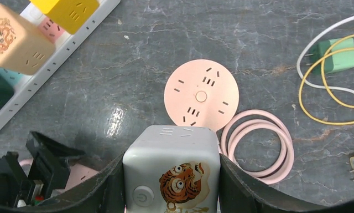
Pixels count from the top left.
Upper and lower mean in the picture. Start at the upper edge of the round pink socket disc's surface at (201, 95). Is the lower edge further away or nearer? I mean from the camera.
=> nearer
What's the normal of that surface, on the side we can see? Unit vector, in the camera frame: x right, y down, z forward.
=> [-0.05, -0.09, -0.99]
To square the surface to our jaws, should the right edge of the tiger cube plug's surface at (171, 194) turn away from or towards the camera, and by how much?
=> turn it away from the camera by 5°
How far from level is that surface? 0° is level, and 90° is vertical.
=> 13°
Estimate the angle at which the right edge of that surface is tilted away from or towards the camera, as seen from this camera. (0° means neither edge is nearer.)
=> towards by 7°
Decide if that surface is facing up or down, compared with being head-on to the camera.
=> down
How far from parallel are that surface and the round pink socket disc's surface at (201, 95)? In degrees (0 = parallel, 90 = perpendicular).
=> 13°
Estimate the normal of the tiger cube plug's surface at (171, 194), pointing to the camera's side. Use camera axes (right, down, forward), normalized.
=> [-0.09, 0.13, -0.99]
